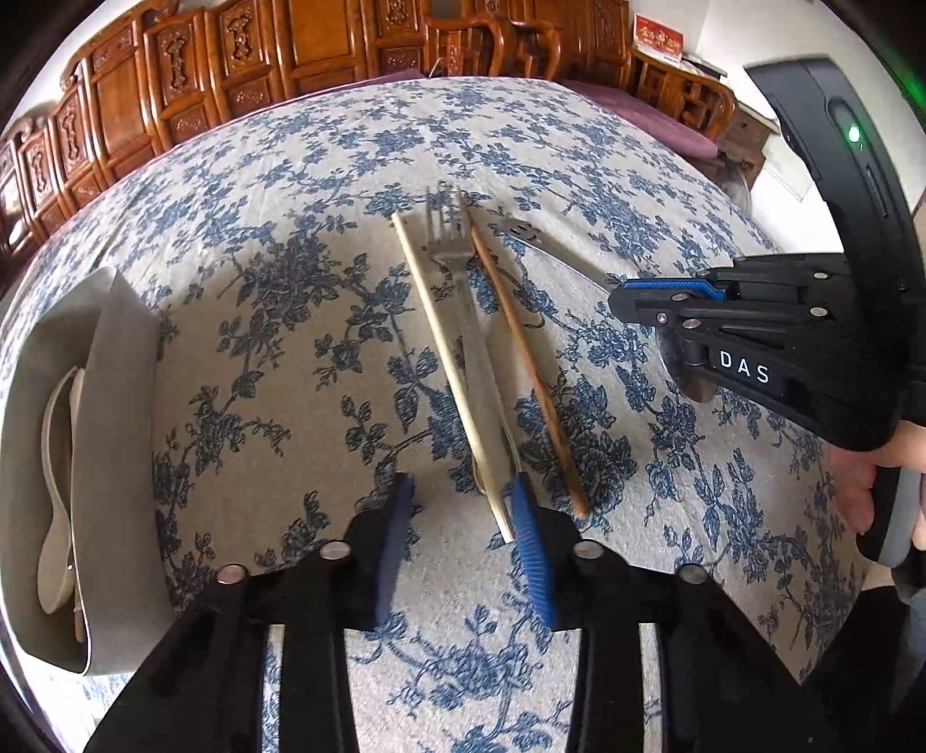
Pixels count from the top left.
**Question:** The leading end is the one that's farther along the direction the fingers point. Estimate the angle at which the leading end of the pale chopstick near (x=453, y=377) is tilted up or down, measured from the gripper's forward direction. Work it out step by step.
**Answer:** Ends: upper (x=396, y=212); lower (x=510, y=541)
Axis, lower to upper (right, down, forward): x=-0.30, y=-0.83, z=0.47
Fingers: x=-0.01, y=-0.22, z=0.98
Result: 48 degrees up

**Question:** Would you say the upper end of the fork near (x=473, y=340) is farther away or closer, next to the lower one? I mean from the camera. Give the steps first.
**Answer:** Ends: upper (x=437, y=184); lower (x=507, y=497)
Axis, lower to upper (right, down, forward): x=-0.16, y=-0.85, z=0.50
Result: farther away

